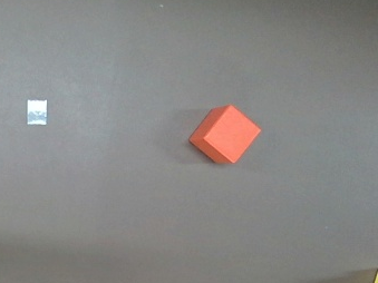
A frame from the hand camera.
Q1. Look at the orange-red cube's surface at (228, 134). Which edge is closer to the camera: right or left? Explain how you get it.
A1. Normal (right, down, forward): [0.35, -0.02, -0.93]
Result: the left edge

